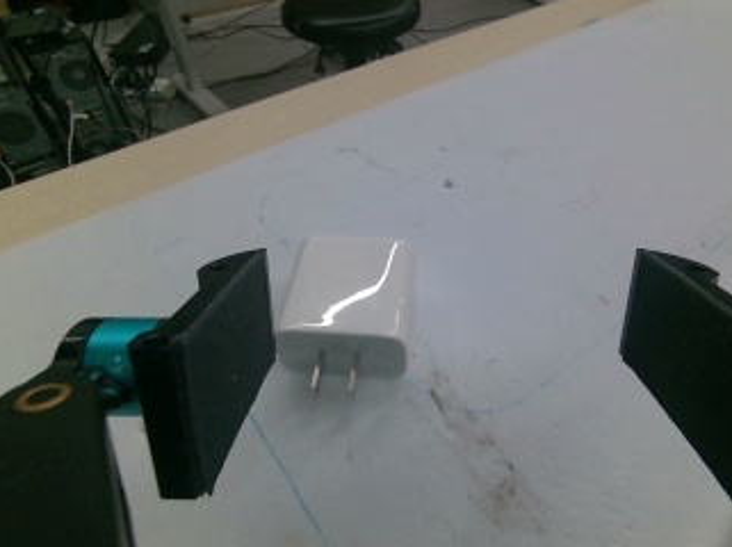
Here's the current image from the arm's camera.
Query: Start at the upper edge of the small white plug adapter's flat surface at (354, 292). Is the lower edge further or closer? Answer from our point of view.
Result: closer
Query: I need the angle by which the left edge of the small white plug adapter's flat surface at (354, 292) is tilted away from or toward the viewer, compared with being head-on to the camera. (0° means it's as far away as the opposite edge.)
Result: 6° away
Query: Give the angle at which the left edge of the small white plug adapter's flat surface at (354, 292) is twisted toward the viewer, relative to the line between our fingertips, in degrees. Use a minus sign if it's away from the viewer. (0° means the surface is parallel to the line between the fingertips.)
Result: 0
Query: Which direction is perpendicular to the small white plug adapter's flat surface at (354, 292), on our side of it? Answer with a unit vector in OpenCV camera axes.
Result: x=-0.05, y=-0.68, z=-0.73
